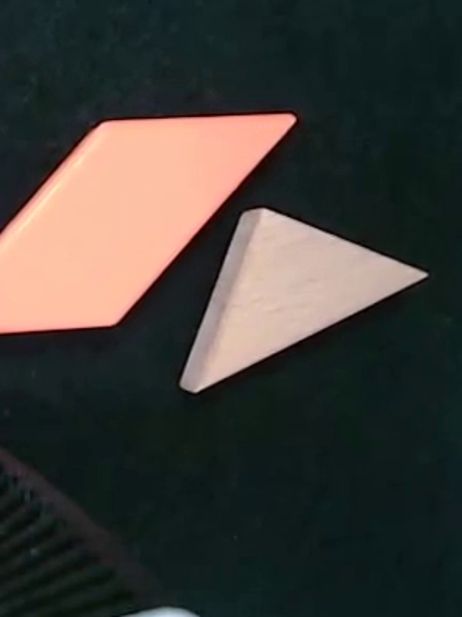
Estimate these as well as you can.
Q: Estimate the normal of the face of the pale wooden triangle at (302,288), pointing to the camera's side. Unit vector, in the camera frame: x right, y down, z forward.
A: (0.41, 0.07, -0.91)
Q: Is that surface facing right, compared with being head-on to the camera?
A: Yes
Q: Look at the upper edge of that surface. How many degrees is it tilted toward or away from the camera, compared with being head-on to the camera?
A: Toward the camera by 3°
